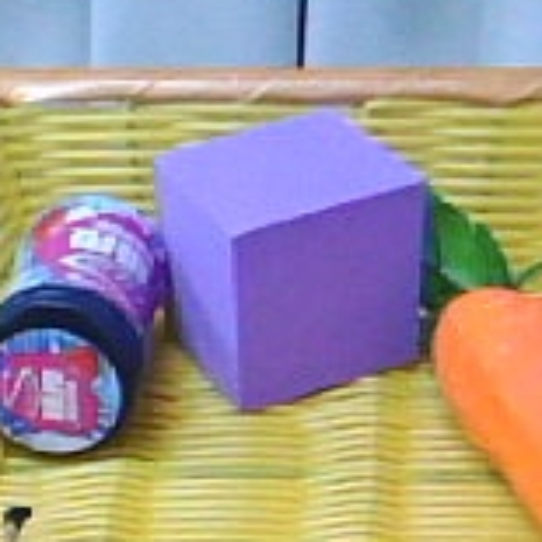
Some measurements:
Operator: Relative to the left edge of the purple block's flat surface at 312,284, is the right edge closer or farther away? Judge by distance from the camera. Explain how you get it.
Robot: Normal (right, down, forward): x=0.43, y=0.42, z=-0.80
Result: Farther away.
